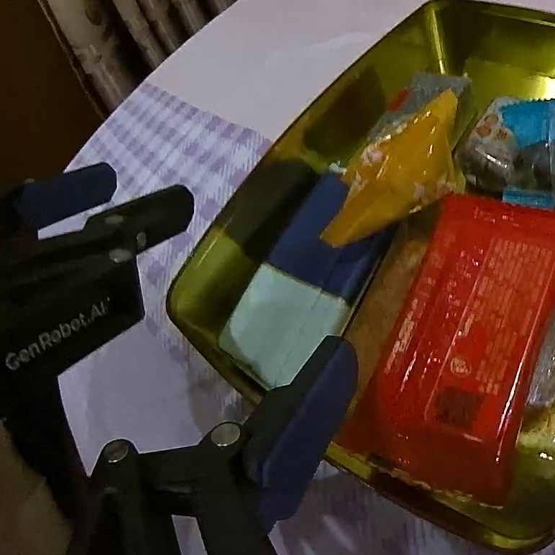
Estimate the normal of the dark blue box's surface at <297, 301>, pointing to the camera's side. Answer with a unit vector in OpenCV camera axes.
(-0.45, -0.40, -0.80)
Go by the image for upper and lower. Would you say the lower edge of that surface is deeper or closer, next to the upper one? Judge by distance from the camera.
Closer
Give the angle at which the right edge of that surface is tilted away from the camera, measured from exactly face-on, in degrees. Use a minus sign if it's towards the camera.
-27
